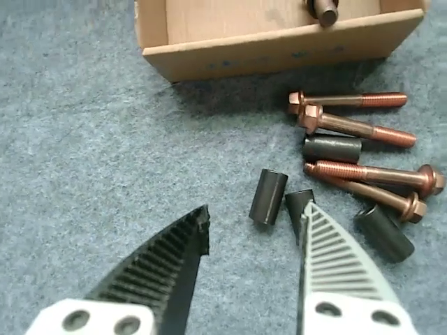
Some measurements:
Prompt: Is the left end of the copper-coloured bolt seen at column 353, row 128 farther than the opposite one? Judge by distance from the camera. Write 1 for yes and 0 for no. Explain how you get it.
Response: Ends: left column 299, row 115; right column 415, row 142
Axis, right to left (right, down, forward): x=-0.97, y=-0.20, z=-0.13
Result: 0

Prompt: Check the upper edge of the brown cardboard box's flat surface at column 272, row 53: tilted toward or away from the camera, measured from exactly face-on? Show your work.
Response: Normal (right, down, forward): x=0.07, y=1.00, z=-0.07
Result: toward

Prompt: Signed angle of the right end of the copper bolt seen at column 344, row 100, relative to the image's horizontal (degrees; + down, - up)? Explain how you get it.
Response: Ends: right column 406, row 100; left column 289, row 100
Result: 0

